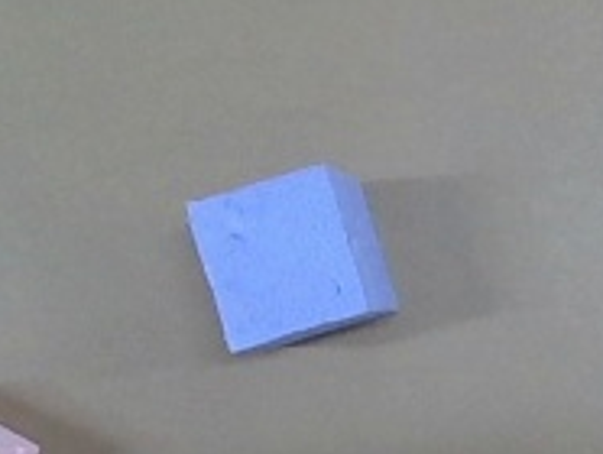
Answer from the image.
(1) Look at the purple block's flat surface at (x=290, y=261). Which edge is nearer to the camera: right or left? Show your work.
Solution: Normal (right, down, forward): x=-0.27, y=-0.08, z=-0.96
Result: The right edge.
